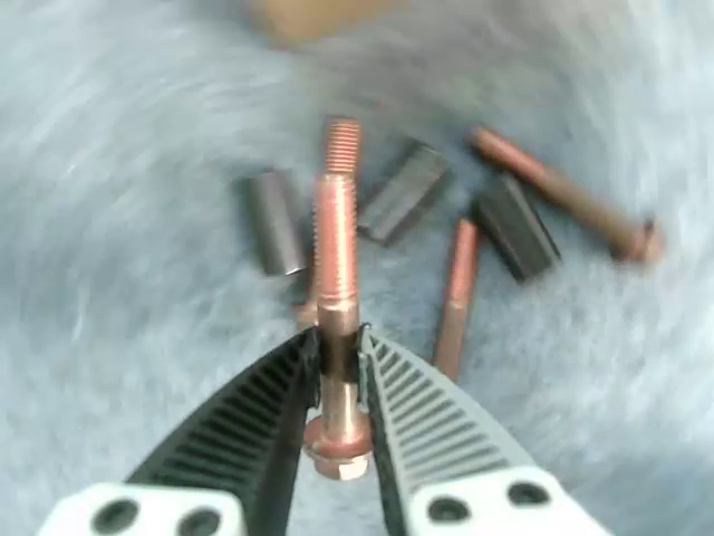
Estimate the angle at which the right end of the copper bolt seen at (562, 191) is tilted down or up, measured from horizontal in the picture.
down by 36°
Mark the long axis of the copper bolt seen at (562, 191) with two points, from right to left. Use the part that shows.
(657, 260) and (475, 129)
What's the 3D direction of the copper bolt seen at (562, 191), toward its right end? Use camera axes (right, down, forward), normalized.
(0.82, 0.58, 0.02)
